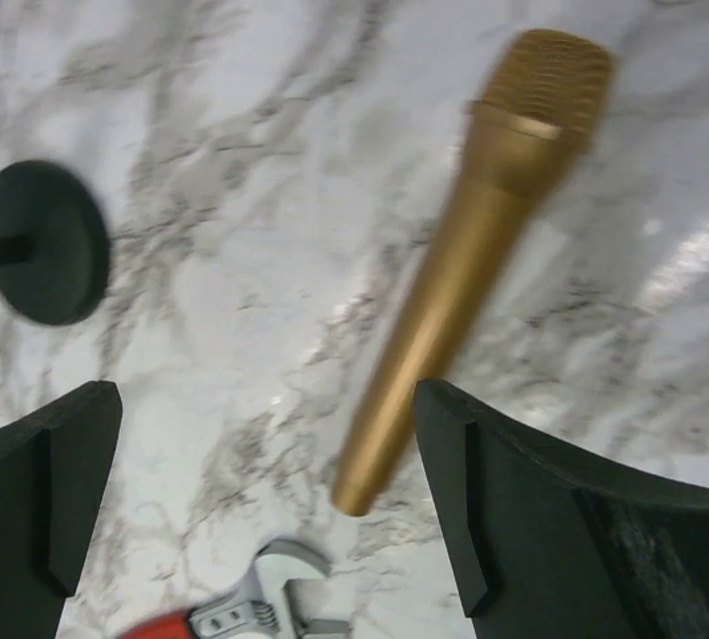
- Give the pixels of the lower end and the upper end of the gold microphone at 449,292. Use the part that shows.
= 339,509 and 577,36
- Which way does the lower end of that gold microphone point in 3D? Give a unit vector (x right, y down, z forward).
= (-0.35, 0.84, 0.42)
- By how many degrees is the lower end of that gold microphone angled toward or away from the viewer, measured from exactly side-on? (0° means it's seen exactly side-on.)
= away from the viewer by 23°
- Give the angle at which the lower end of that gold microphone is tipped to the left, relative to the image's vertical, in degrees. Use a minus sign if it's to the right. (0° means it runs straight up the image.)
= 27
